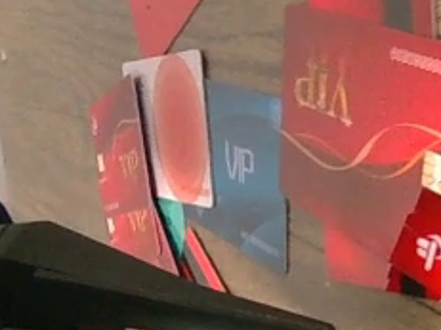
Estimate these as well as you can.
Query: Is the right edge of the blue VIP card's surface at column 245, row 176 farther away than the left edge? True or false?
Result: False.
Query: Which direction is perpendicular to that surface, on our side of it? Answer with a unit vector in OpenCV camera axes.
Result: (-0.92, 0.07, -0.38)
